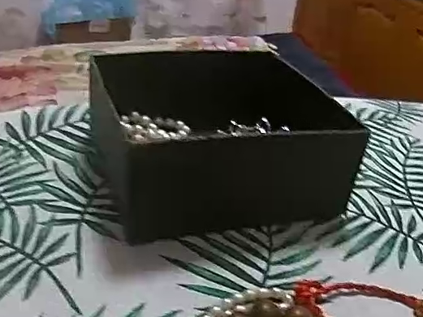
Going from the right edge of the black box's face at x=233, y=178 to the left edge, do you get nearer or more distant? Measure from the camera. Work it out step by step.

Normal (right, down, forward): [0.33, 0.52, -0.79]
Result: nearer

